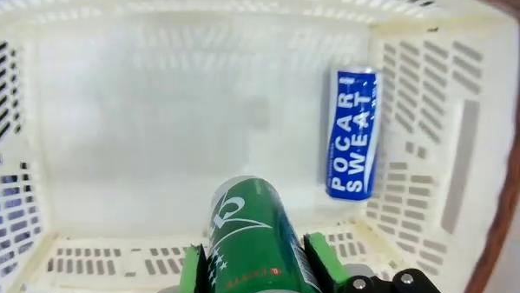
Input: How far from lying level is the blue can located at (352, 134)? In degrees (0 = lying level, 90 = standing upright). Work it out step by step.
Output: Ends: upper (356, 69); lower (346, 200)
Axis, lower to upper (right, down, forward): (0.02, -0.97, -0.25)
Up: (0.20, 0.26, -0.95)
Result: 1 degree
